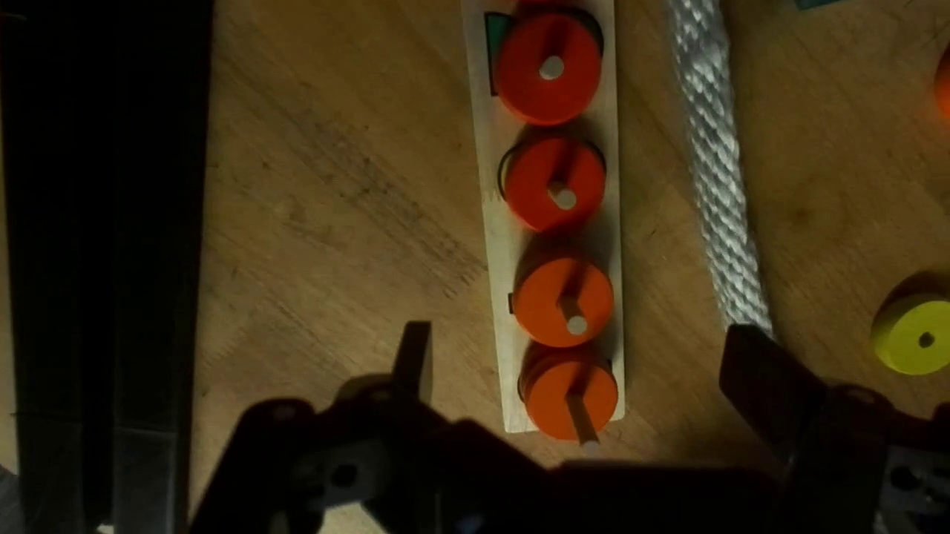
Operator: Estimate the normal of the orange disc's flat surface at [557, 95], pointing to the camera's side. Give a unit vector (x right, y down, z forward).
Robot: x=0.04, y=0.33, z=-0.94
